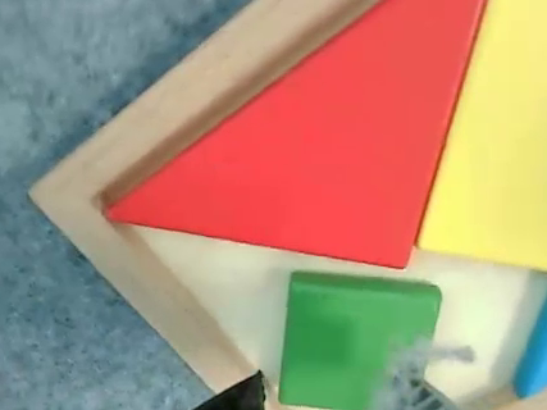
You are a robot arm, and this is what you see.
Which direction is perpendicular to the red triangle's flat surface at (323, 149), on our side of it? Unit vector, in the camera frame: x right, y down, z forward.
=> (-0.07, 0.30, -0.95)
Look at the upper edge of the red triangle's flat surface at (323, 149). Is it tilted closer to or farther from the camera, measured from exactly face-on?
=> closer
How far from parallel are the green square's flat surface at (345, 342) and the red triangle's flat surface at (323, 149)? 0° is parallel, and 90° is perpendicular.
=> 2 degrees
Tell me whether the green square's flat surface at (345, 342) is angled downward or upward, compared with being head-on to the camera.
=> down
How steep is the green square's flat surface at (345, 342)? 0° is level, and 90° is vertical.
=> 2 degrees
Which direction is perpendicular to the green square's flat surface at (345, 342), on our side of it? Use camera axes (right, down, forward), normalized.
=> (-0.09, 0.29, -0.95)
